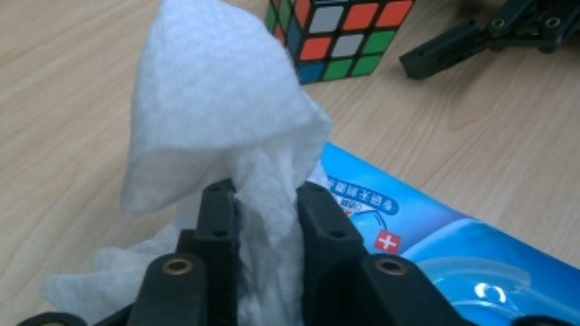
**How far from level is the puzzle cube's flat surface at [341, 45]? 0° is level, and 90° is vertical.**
89 degrees

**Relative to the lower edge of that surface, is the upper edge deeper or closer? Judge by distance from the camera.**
closer

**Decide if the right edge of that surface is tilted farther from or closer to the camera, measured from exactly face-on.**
farther

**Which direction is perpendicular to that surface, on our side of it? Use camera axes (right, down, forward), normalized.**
x=0.26, y=0.86, z=-0.44

